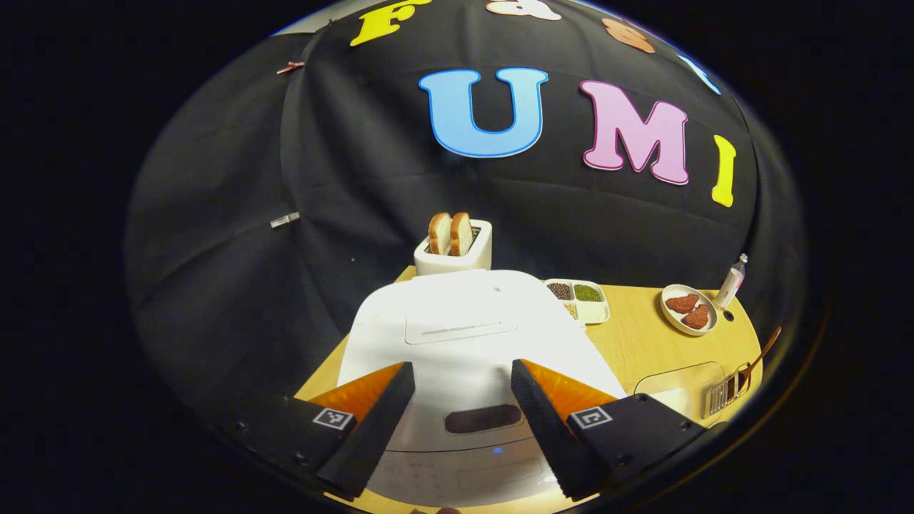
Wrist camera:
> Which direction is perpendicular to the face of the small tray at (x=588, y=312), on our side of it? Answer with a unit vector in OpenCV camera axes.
(-0.04, -0.84, -0.54)
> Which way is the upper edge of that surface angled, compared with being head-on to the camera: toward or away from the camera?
Away
